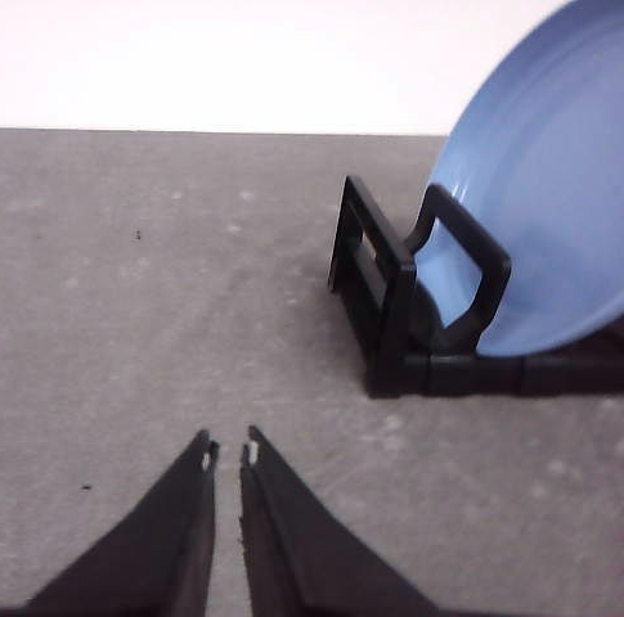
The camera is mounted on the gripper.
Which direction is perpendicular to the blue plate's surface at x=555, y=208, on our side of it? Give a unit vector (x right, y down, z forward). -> (-0.86, -0.33, -0.40)
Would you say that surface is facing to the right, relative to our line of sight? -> no
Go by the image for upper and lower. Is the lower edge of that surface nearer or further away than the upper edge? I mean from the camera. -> nearer
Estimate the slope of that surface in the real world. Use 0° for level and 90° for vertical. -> 67 degrees
